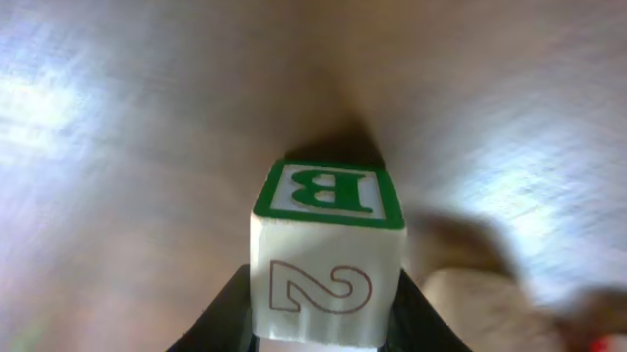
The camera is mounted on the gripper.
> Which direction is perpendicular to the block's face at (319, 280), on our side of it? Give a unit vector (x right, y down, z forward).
[-0.04, 0.36, -0.93]
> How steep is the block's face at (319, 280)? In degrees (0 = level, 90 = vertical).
17 degrees
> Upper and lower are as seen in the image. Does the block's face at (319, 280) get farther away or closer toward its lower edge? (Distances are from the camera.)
Farther away
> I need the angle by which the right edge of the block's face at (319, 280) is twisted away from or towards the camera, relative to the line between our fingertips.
1 degree towards
